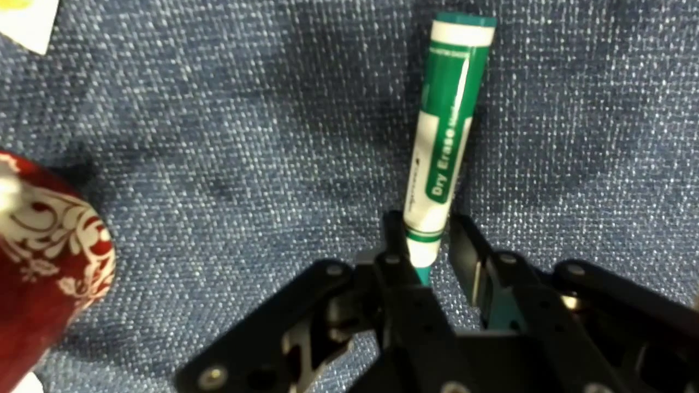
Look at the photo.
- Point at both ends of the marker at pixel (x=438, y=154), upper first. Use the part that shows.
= (x=464, y=14) and (x=414, y=282)
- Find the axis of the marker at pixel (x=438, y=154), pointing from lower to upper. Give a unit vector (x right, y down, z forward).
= [0.04, -0.83, -0.55]
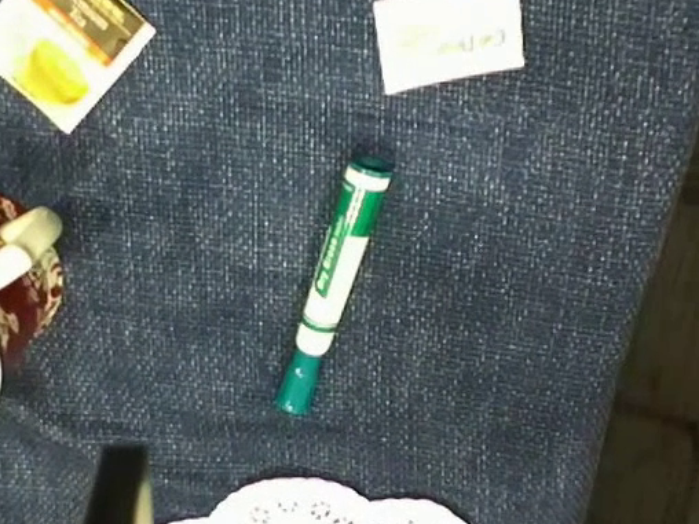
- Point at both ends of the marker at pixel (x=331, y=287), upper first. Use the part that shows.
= (x=375, y=158) and (x=288, y=412)
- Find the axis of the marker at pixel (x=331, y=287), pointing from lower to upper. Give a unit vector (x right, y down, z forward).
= [0.29, -0.85, -0.45]
